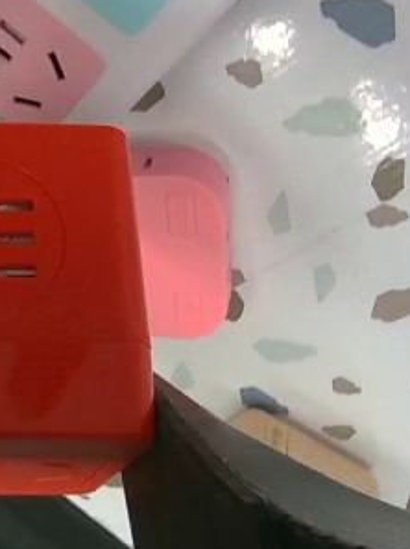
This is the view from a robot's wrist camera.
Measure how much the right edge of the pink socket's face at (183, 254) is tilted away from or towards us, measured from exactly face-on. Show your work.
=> Normal (right, down, forward): [-0.11, 0.61, -0.79]
Result: 9° towards us
